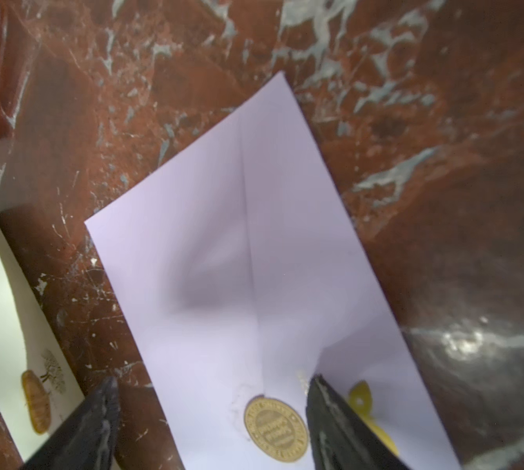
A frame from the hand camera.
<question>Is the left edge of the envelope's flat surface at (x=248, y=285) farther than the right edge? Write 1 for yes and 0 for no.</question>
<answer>1</answer>
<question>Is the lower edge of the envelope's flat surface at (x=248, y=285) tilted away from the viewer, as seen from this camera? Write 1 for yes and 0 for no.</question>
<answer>1</answer>
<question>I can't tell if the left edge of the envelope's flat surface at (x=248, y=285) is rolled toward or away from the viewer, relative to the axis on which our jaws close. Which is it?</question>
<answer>Away.</answer>
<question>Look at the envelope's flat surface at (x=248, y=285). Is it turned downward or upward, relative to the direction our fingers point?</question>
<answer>Up.</answer>
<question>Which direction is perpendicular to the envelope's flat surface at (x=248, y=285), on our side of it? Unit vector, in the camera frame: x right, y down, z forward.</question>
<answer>x=-0.24, y=0.15, z=-0.96</answer>
